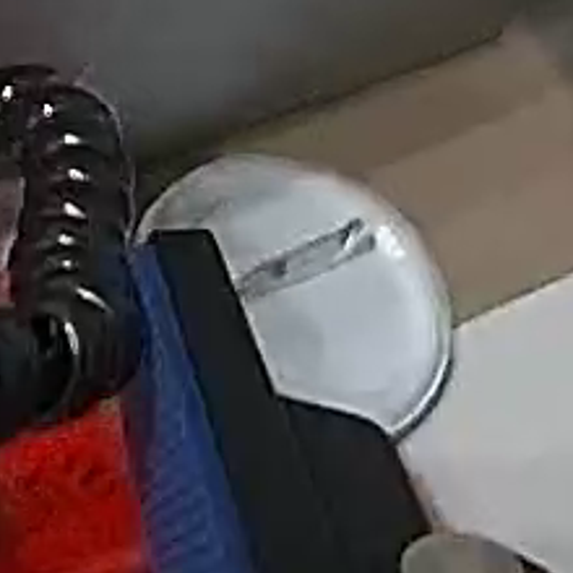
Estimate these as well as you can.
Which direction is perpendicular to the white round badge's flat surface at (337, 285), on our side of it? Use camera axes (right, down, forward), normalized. (0.39, -0.47, -0.79)
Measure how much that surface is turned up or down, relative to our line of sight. Up by 32°.
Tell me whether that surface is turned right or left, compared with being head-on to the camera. Right.
